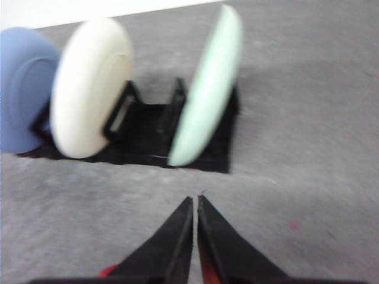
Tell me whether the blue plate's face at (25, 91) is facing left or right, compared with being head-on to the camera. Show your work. Normal (right, down, forward): x=0.96, y=0.28, z=-0.01
Result: Right
